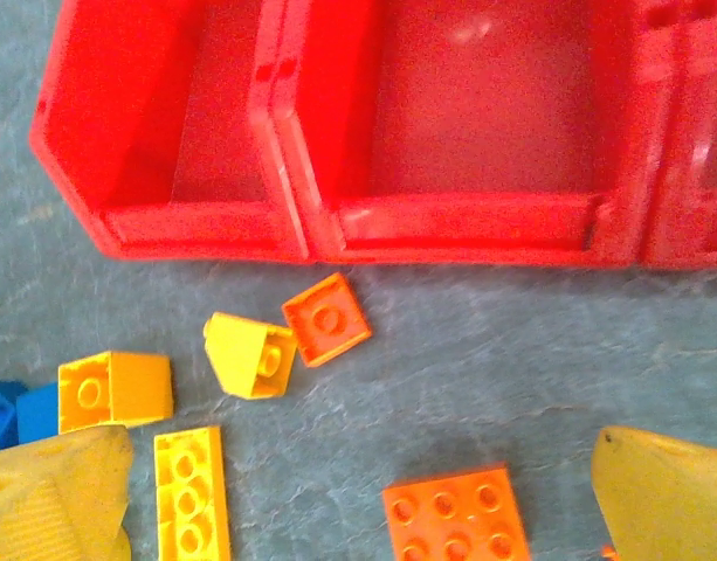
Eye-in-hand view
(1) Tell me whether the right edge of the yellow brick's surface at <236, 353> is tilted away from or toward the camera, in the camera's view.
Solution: Toward the camera.
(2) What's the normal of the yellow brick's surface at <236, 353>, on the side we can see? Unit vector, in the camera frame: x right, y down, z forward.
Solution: [-0.31, -0.20, -0.93]
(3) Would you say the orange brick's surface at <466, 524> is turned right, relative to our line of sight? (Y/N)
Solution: N
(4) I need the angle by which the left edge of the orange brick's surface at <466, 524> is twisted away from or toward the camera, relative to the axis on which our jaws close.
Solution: 21° away from the camera.
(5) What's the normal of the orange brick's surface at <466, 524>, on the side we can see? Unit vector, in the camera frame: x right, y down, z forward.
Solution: [-0.36, -0.24, -0.90]
